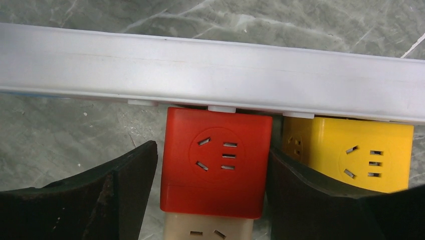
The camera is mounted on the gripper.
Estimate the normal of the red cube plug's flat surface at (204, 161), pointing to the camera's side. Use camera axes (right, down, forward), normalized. x=-0.01, y=0.08, z=-1.00
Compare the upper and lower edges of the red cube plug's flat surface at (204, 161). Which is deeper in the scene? Lower.
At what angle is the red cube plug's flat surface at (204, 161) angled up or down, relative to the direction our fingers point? 45 deg up.
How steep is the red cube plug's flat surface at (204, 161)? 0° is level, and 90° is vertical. 3 deg.
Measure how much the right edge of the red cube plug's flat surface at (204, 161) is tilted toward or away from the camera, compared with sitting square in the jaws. 1 deg away.
